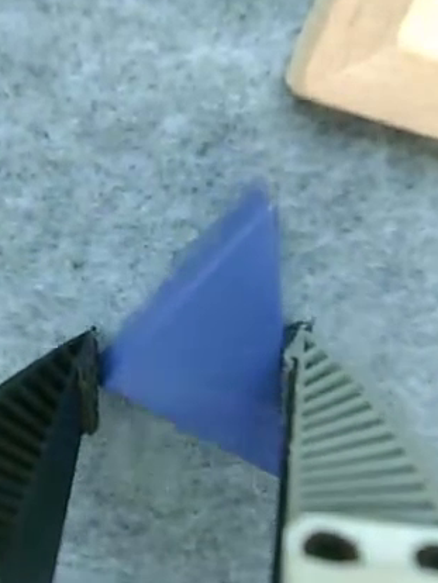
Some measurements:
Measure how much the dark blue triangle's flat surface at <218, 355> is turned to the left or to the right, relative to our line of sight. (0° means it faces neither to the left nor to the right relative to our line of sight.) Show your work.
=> Normal (right, down, forward): (0.13, 0.52, -0.84)
Result: Right by 9 deg.
